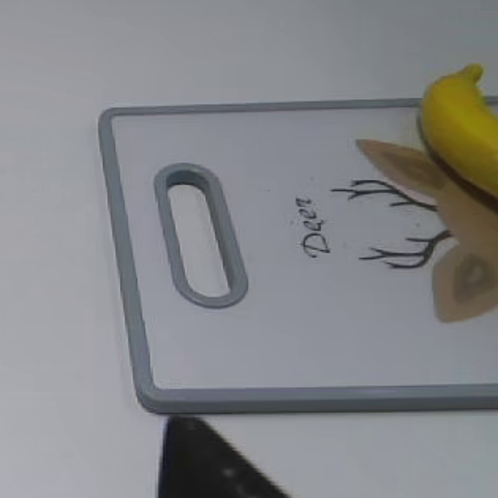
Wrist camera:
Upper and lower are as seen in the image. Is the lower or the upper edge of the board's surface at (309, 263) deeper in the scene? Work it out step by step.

Normal (right, down, forward): (0.20, -0.66, -0.72)
Result: the upper edge

